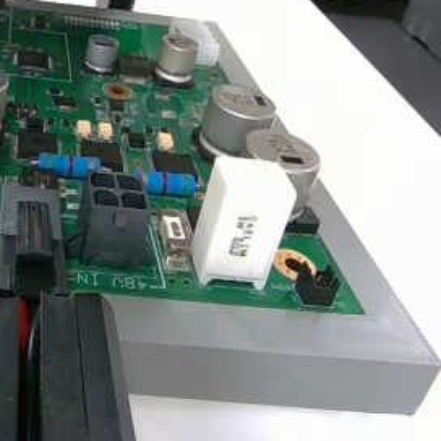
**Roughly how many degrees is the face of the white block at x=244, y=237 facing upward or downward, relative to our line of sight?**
Down by 43°.

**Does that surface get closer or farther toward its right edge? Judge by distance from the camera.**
Farther.

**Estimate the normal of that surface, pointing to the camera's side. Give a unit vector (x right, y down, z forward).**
(0.25, 0.64, -0.73)

